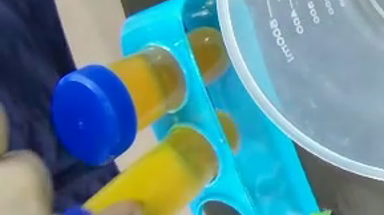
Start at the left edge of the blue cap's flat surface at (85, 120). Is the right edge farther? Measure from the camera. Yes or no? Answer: no
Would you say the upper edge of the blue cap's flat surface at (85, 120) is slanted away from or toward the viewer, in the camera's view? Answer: toward the viewer
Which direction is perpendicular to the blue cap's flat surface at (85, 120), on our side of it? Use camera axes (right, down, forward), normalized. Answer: x=-0.43, y=0.28, z=-0.86
